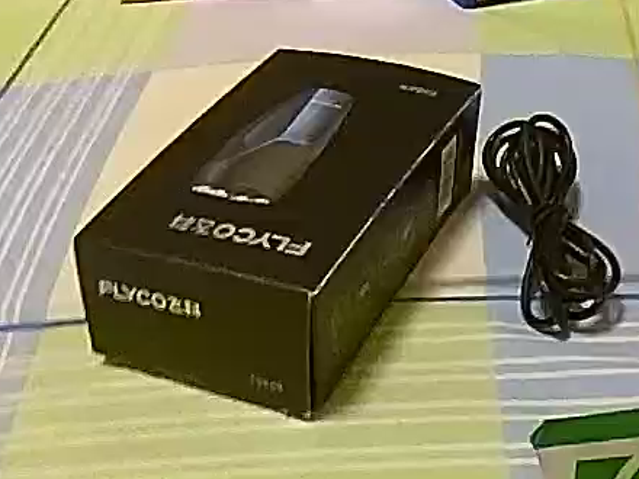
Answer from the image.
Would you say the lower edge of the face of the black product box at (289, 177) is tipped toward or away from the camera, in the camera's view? toward
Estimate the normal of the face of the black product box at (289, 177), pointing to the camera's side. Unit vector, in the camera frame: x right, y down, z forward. x=-0.03, y=-0.80, z=-0.60
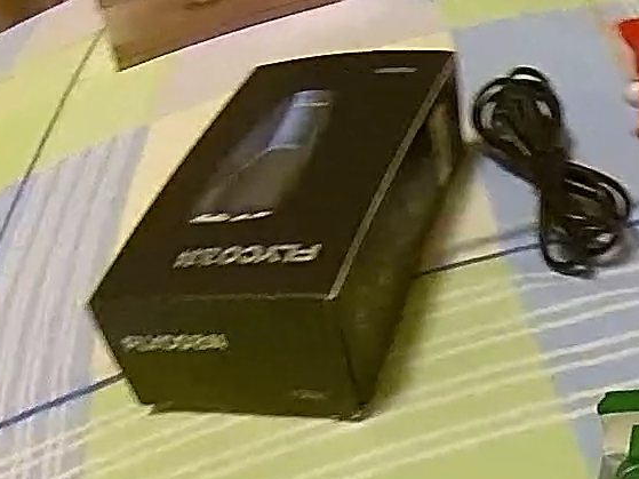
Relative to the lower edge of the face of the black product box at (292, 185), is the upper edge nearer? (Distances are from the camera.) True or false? false
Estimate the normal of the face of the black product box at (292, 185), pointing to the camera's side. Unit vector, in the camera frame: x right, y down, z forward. x=-0.24, y=-0.76, z=-0.61
